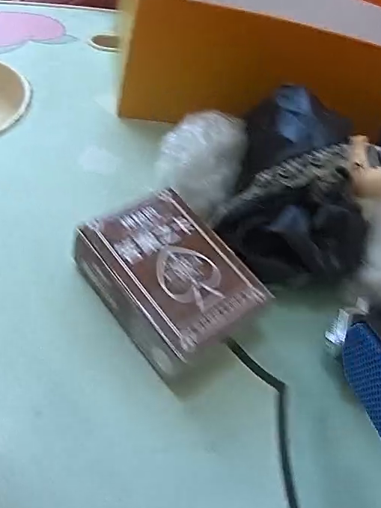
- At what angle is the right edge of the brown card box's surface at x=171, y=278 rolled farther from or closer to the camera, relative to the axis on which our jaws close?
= 11° farther
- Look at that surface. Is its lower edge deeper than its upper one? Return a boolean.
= false
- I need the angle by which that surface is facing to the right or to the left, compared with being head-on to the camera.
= 17° right
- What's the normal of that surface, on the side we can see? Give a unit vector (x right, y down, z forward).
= x=0.28, y=-0.55, z=-0.79
